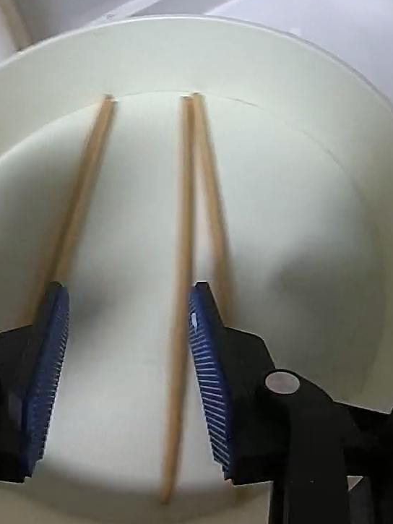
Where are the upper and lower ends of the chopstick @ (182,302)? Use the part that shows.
(188,97) and (167,504)
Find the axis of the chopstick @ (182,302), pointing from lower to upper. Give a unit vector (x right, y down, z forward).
[0.02, -0.90, 0.44]
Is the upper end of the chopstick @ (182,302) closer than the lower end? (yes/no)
No
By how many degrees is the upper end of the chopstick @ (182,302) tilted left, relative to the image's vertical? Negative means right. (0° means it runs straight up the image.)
-3
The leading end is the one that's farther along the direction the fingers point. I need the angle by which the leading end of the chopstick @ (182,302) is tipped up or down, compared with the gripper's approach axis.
Up by 41°
